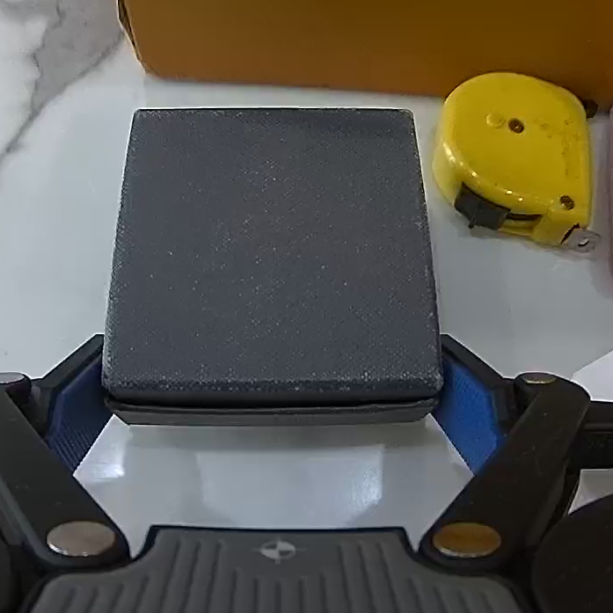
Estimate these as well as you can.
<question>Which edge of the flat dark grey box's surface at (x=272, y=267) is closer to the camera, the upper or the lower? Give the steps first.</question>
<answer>Normal (right, down, forward): (0.01, -0.35, -0.94)
Result: lower</answer>
